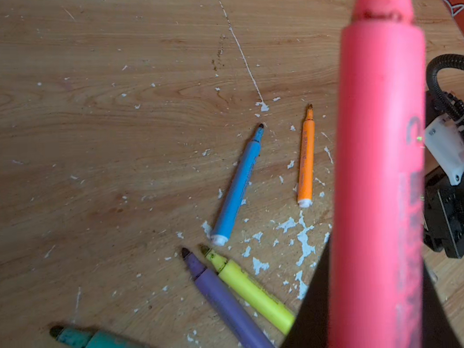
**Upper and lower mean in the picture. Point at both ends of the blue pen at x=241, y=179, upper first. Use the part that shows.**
x=262, y=123 and x=216, y=245

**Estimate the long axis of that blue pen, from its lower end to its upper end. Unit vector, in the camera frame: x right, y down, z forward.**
[0.32, -0.88, 0.35]

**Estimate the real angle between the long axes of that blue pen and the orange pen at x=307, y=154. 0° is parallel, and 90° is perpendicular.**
11°

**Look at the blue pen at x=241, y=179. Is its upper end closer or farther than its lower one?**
farther

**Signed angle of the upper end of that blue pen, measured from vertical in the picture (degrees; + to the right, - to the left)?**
21

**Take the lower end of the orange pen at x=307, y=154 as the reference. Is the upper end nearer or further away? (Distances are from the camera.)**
further away

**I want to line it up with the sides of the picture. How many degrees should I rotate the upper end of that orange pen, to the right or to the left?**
turn it left by 3°

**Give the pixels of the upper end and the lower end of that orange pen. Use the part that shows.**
x=309, y=104 and x=304, y=207

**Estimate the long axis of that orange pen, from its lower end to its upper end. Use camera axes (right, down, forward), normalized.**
[0.13, -0.93, 0.35]

